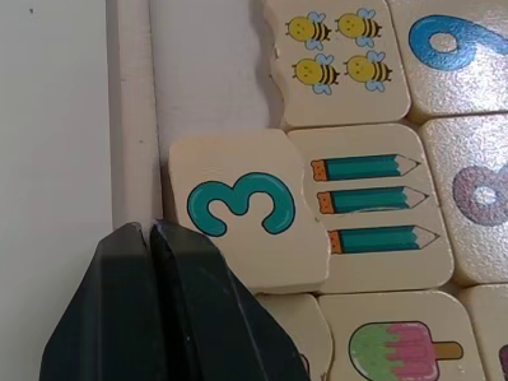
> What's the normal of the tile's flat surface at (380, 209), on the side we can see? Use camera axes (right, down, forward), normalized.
(0.16, -0.33, -0.93)
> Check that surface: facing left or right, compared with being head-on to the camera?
Right.
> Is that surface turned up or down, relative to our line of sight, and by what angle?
19 degrees up.
